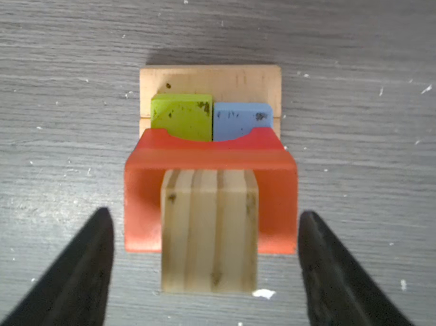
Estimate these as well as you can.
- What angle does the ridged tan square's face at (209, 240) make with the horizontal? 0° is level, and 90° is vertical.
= 6°.
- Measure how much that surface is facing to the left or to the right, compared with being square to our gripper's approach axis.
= To the left by 2°.
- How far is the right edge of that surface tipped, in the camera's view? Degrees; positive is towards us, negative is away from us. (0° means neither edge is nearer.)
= 2
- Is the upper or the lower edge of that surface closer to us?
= The upper edge.
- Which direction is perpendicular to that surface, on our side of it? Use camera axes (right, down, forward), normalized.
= (0.00, 0.28, -0.96)
